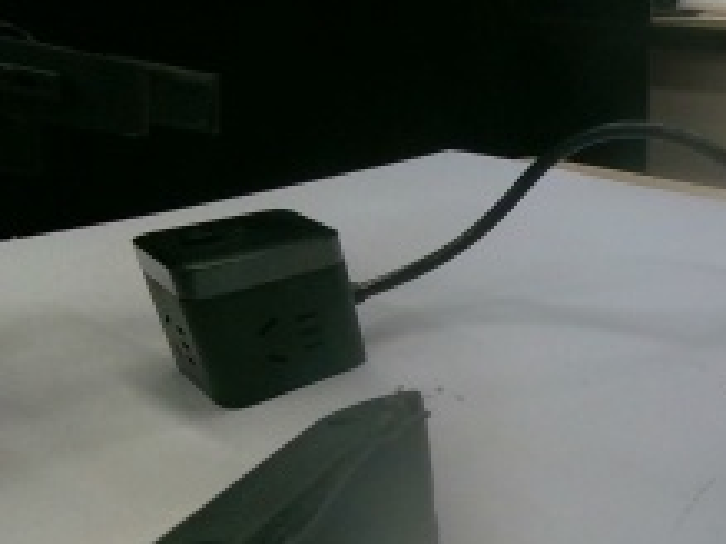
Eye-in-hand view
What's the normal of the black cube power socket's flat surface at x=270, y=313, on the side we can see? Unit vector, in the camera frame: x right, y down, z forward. x=0.34, y=0.21, z=-0.91
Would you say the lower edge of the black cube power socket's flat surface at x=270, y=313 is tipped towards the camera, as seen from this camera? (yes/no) No
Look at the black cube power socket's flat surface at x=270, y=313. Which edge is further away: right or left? Right
